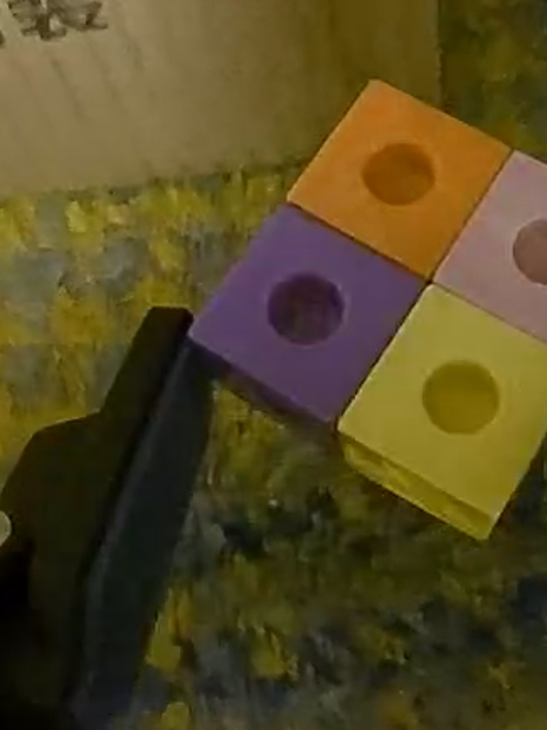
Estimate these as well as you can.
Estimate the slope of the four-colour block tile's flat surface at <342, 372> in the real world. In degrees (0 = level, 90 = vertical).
3 degrees
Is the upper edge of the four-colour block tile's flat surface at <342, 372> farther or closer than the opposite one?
farther
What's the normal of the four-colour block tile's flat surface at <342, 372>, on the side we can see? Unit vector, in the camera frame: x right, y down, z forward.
(-0.15, -0.33, -0.93)
